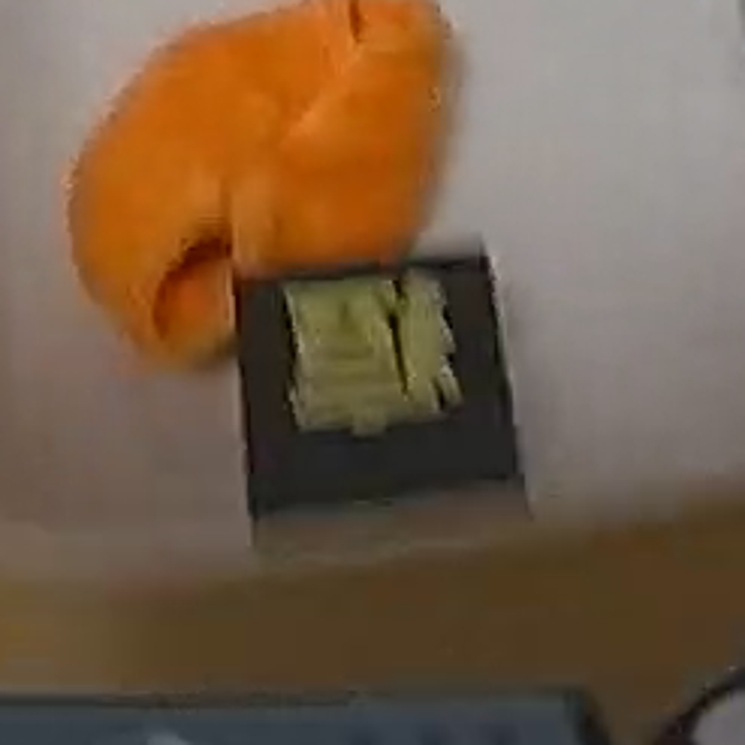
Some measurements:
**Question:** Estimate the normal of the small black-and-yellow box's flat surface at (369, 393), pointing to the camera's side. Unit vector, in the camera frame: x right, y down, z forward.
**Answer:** [0.02, -0.42, -0.91]

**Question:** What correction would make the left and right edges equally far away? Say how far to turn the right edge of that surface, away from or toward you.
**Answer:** turn it toward me by 1°

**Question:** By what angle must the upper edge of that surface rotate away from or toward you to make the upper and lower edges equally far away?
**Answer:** turn it toward me by 24°

